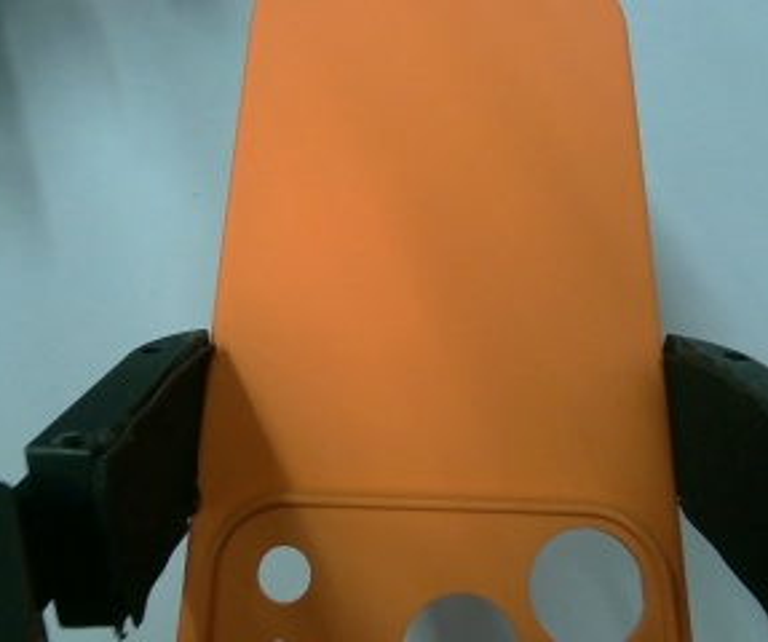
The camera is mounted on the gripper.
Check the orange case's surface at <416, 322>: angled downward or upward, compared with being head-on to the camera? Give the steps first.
Normal (right, down, forward): [0.00, -0.30, -0.95]
Result: upward
